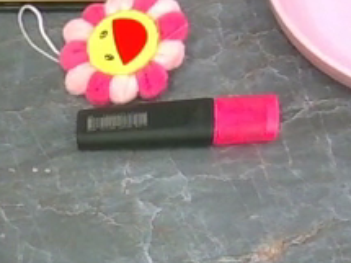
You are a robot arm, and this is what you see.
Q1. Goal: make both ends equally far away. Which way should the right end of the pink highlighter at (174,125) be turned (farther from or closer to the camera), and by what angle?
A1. turn it 5 deg closer to the camera

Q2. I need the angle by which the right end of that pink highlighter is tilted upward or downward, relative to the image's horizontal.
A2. 3 deg up

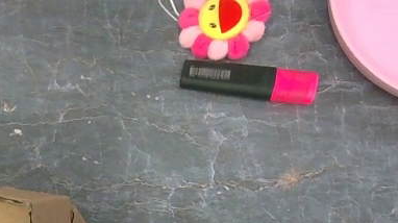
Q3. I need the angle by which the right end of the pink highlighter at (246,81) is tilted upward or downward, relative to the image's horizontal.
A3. 7 deg down

